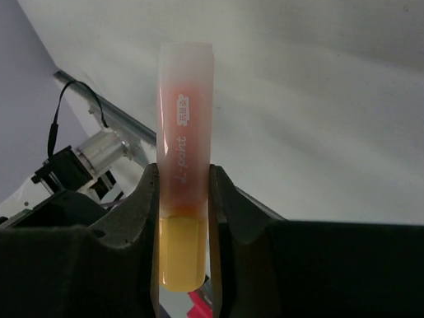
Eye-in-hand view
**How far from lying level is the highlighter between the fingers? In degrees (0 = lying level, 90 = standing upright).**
32°

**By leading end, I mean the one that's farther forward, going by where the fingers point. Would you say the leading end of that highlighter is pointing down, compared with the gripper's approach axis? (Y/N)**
N

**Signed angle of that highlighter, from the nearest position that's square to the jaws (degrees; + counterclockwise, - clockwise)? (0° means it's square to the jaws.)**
-3

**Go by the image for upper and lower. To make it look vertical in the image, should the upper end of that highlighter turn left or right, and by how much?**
Turn it 2° left

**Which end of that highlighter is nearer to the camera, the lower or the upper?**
Upper

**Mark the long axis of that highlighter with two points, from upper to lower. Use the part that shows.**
(188, 42) and (179, 291)

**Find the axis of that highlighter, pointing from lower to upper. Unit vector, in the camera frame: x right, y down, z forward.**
[0.05, -0.96, -0.27]

